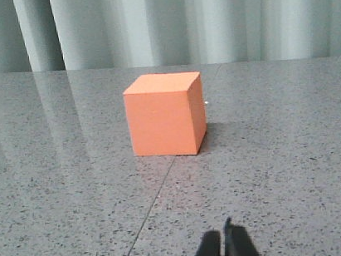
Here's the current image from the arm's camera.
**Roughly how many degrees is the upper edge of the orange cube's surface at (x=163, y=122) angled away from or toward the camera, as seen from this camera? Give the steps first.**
Normal (right, down, forward): [-0.21, 0.38, -0.90]
Result: Toward by 22°

